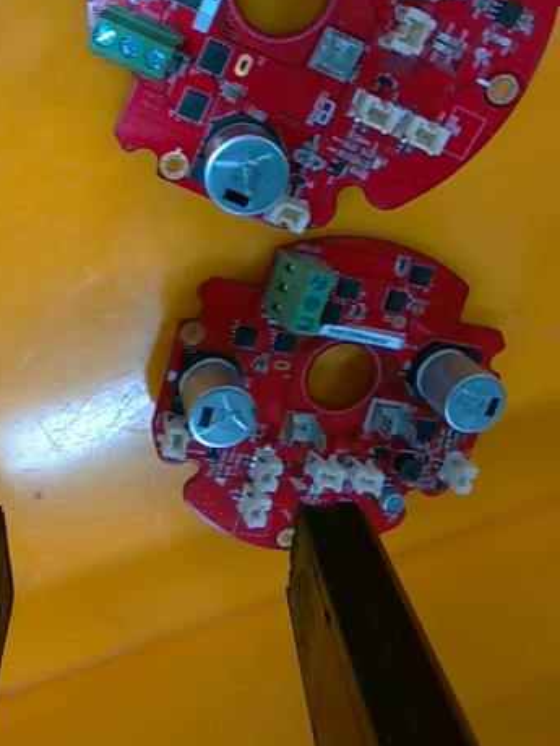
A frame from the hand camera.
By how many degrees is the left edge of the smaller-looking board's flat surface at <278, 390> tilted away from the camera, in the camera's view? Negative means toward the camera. -19
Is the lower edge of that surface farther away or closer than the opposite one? Farther away
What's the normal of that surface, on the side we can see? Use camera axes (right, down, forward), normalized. [0.29, 0.46, -0.84]
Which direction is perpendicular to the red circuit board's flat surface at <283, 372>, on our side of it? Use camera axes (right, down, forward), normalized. [0.29, 0.45, -0.84]
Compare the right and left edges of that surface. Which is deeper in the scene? The right edge
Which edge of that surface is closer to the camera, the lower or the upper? The upper edge
